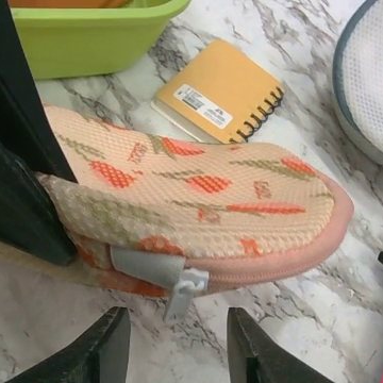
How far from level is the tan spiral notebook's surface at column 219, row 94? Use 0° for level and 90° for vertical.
3 degrees
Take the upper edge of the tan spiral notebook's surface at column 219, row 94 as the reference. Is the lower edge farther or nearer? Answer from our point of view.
Nearer
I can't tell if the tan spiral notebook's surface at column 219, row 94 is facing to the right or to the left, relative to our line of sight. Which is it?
Right
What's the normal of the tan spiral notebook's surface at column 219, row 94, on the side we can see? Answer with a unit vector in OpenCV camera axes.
[0.25, -0.54, -0.80]
